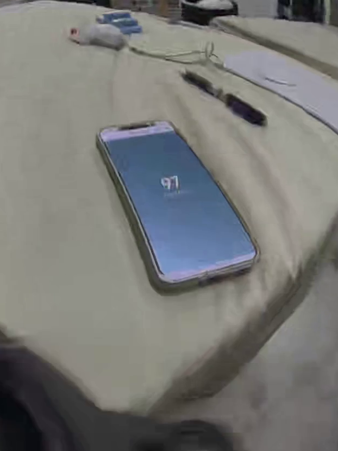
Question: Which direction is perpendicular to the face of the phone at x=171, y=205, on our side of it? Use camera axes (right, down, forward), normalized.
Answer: (0.22, -0.66, -0.71)

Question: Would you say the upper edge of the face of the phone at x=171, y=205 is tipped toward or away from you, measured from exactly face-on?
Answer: away

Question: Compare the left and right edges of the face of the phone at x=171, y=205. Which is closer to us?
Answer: left

